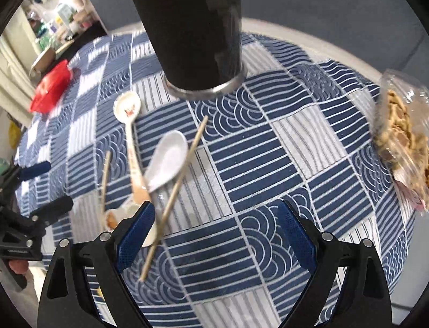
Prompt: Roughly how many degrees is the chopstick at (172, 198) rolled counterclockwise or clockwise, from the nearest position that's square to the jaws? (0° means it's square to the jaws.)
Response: 23° CW

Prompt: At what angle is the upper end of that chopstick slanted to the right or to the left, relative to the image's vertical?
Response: 21° right

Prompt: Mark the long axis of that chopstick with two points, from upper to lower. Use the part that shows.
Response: (207, 115) and (142, 281)

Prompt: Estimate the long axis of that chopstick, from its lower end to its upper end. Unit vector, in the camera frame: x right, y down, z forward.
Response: (0.34, -0.90, 0.26)

